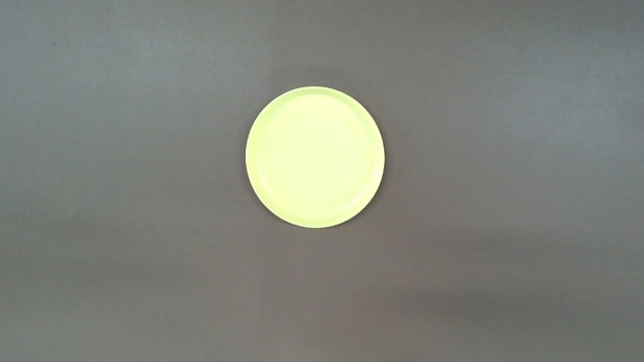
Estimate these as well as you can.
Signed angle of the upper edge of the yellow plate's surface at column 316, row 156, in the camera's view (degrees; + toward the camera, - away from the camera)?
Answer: 3
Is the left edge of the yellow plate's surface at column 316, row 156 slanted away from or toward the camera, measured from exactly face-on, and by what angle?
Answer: 3° away.
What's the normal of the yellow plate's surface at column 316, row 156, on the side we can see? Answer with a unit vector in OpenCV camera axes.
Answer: [-0.04, 0.11, -0.99]
